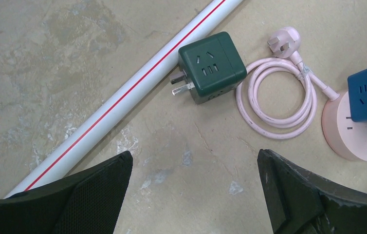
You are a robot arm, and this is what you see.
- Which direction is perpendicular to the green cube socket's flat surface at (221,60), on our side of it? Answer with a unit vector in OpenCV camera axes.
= [0.01, -0.12, -0.99]
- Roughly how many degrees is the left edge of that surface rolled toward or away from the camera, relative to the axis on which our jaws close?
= 7° toward
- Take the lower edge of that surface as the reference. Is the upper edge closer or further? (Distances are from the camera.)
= further
